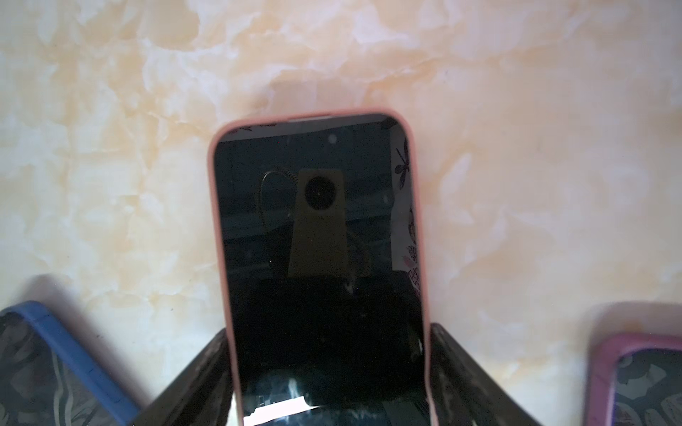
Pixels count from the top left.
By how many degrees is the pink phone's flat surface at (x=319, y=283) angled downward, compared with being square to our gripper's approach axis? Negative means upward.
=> -28
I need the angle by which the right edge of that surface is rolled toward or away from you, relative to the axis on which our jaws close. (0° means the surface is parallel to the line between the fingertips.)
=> toward me by 1°
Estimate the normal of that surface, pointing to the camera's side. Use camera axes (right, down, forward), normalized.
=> [0.04, 0.02, -1.00]
